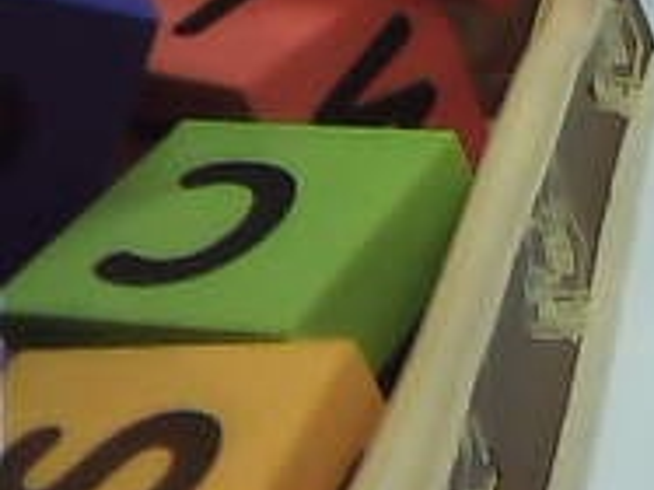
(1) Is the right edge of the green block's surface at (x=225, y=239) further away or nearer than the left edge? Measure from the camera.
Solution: Nearer
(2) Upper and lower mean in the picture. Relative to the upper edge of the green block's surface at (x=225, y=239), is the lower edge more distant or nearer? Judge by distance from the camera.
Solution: Nearer
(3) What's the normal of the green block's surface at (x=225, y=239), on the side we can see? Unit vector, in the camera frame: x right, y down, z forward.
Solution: (-0.31, -0.77, -0.55)
